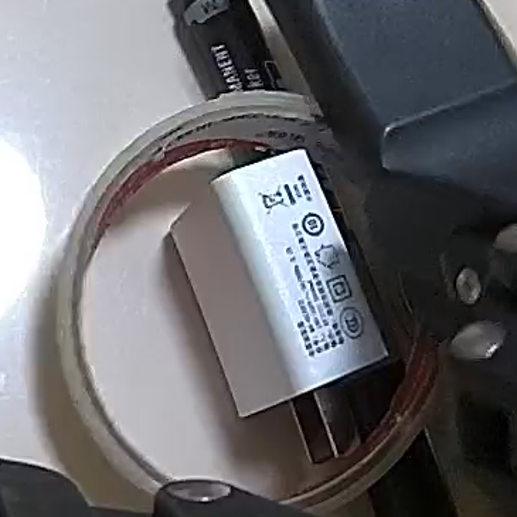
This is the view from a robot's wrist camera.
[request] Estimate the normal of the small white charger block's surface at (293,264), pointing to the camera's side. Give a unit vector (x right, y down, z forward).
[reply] (0.30, -0.23, -0.93)
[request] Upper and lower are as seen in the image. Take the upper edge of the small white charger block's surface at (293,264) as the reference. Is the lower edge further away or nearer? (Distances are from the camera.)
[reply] nearer
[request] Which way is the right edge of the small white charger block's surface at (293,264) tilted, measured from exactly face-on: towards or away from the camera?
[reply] away
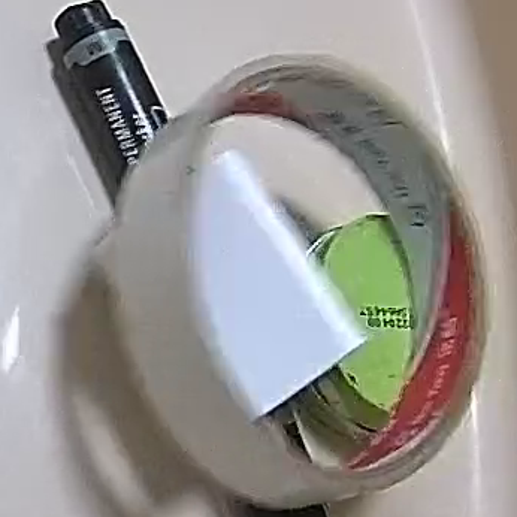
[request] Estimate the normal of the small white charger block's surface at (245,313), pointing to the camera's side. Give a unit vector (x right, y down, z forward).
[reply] (-0.26, -0.06, -0.96)
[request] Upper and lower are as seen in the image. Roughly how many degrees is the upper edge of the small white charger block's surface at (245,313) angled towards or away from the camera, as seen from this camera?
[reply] away by 1°
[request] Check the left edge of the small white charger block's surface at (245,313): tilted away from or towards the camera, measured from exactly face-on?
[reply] away
